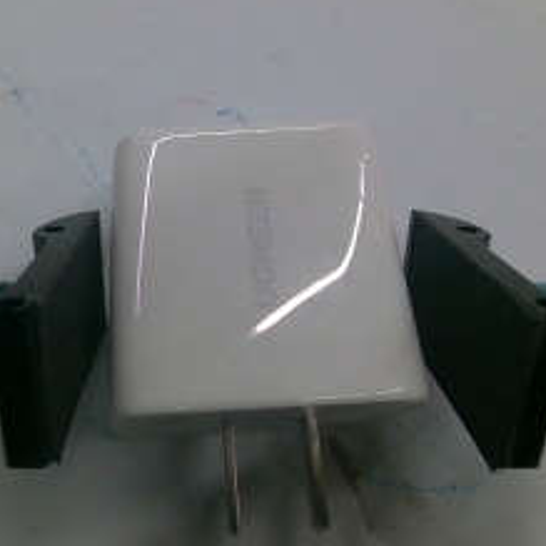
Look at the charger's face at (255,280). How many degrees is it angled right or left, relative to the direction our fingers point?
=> Left by 1°
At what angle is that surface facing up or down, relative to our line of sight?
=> Up by 18°
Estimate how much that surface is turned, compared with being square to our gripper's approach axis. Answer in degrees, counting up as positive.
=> 39
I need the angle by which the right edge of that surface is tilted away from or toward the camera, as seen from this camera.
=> Away from the camera by 4°
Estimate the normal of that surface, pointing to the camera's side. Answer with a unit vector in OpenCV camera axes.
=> (0.10, -0.33, -0.94)
